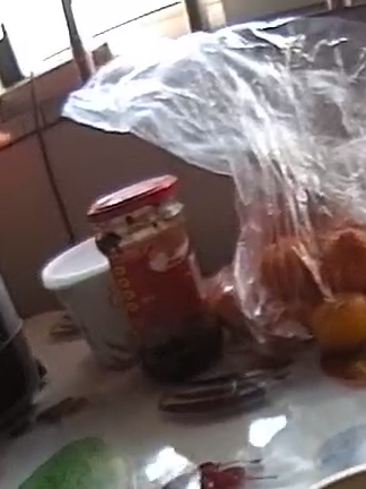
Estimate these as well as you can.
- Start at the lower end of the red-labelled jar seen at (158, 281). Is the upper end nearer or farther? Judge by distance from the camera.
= nearer
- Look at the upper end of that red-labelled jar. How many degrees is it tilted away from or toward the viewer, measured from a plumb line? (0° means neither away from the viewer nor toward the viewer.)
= toward by 1 degree
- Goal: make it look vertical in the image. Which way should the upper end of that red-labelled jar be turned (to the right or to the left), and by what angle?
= turn it right by 18 degrees
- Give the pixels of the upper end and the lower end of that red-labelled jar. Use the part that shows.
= (128, 185) and (191, 376)
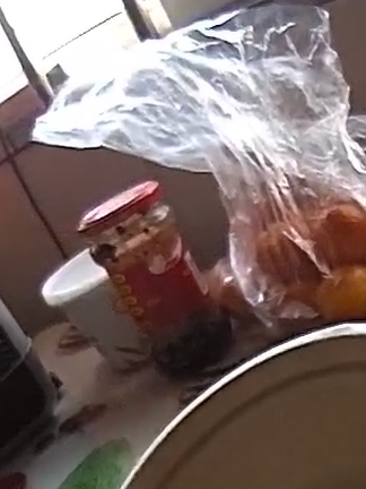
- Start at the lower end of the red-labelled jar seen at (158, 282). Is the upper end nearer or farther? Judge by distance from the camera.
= nearer
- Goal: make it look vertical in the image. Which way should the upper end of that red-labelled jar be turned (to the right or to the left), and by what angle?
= turn it right by 29 degrees
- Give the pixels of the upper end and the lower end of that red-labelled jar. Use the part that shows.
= (111, 196) and (206, 368)
